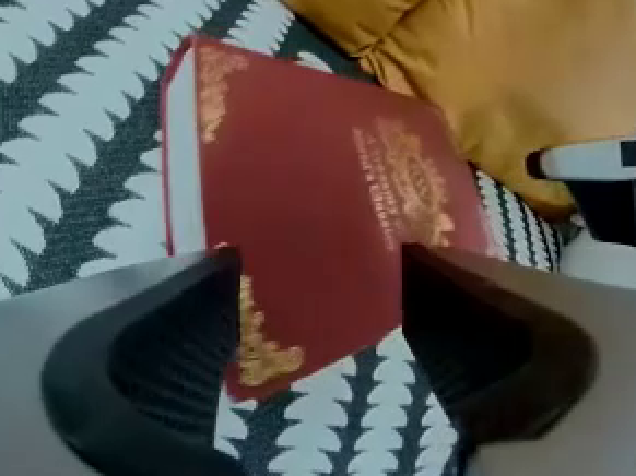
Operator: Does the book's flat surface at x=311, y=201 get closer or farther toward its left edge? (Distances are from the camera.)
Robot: closer
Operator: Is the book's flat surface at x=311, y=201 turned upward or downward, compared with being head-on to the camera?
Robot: upward
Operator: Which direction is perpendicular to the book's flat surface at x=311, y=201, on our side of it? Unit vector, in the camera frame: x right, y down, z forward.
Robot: x=0.62, y=-0.18, z=-0.76
